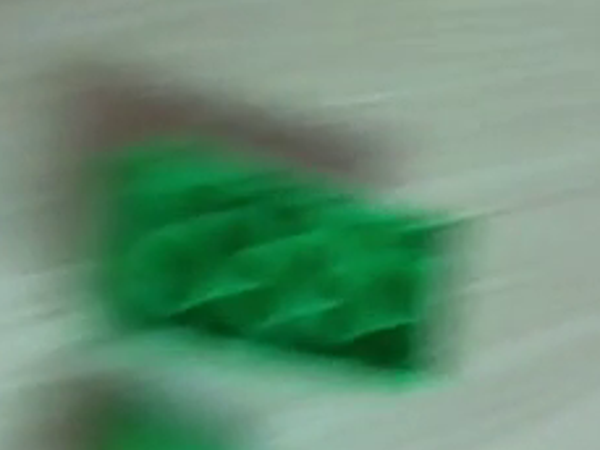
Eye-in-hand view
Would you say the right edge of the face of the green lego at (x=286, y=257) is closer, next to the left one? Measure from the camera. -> no
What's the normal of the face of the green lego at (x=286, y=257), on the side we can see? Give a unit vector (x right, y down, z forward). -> x=0.47, y=0.05, z=-0.88
